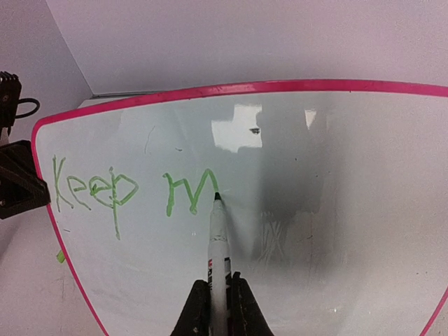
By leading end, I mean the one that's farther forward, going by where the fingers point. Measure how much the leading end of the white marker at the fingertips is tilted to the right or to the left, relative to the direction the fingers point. 0°
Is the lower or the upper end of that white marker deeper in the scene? The upper end
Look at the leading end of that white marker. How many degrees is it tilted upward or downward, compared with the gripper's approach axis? Downward by 4°
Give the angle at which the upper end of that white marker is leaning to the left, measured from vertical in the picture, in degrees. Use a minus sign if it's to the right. 1
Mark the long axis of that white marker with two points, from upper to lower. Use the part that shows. x=218, y=192 and x=220, y=335
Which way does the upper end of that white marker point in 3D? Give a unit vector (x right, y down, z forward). x=-0.03, y=-0.38, z=0.92
